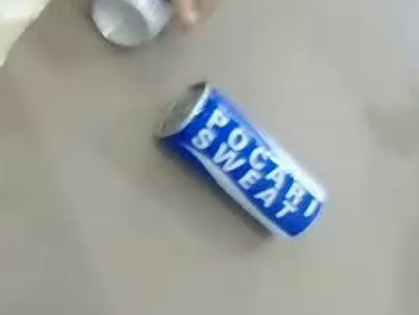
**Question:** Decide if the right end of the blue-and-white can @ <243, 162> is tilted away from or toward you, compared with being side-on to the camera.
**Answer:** Away

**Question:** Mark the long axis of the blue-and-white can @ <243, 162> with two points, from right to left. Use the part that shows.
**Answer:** <311, 224> and <173, 103>

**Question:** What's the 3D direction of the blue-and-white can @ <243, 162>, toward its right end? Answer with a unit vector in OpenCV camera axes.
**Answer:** [0.72, 0.59, 0.37]

